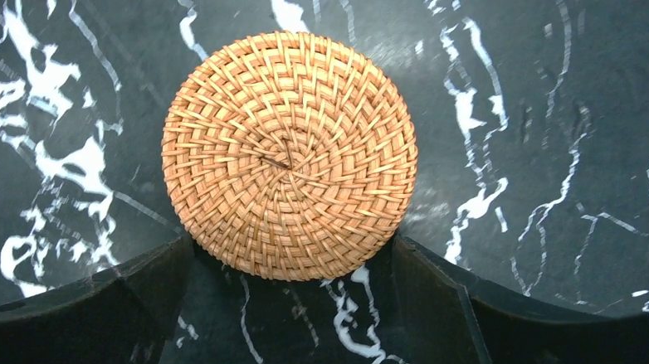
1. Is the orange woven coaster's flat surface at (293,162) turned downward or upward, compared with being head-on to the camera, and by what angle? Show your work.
Normal (right, down, forward): [0.01, 0.08, -1.00]
Result: Down by 2 deg.
